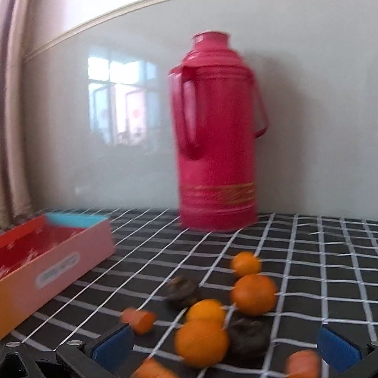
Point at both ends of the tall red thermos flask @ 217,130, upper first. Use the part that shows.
218,31 and 216,231
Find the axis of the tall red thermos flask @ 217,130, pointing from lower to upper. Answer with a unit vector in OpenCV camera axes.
(-0.03, -0.98, -0.19)
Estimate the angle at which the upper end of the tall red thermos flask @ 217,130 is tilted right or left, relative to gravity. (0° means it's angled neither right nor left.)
Right by 3°
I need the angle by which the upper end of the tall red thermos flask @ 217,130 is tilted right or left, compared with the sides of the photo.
Right by 1°
